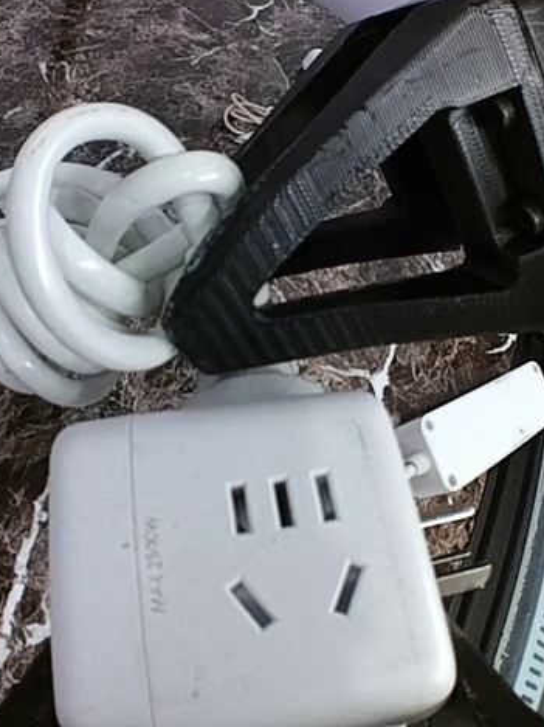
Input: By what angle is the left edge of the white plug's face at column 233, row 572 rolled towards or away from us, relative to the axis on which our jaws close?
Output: 3° towards us
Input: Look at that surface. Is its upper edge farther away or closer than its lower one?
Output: farther away
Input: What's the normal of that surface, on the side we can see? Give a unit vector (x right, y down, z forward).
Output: x=0.05, y=-0.56, z=-0.83
